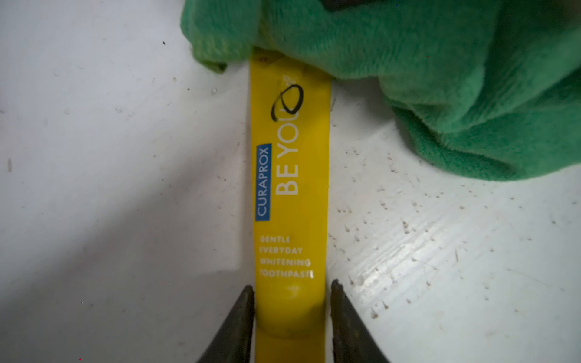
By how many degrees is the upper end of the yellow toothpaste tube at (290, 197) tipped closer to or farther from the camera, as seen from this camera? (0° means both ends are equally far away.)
Farther from the camera by 2°

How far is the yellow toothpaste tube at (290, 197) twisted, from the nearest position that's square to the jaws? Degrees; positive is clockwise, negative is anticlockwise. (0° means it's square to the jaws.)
0

